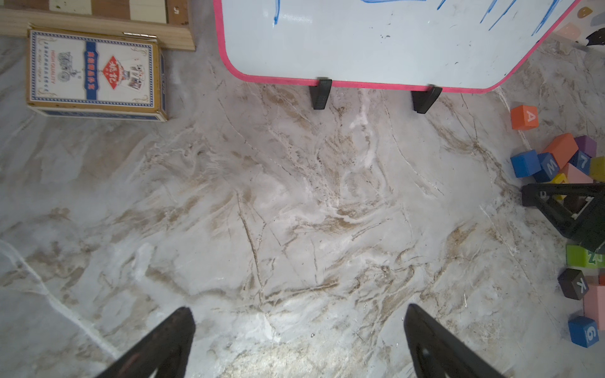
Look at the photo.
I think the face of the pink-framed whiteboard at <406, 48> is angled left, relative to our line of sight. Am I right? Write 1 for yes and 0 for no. 0
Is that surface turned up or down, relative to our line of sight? down
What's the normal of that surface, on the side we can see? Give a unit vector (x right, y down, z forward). (0.22, 0.81, -0.55)
